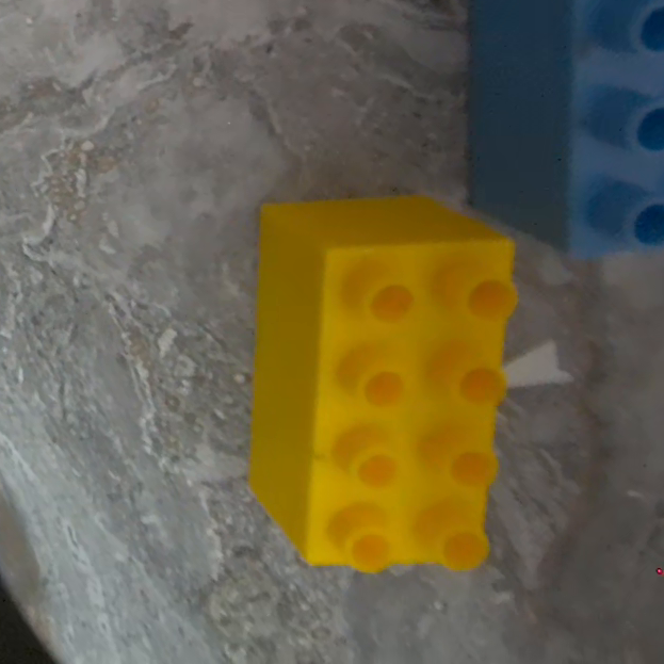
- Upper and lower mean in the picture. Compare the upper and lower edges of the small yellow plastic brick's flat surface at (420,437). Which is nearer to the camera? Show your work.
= Normal (right, down, forward): [0.54, 0.45, -0.72]
Result: Upper.
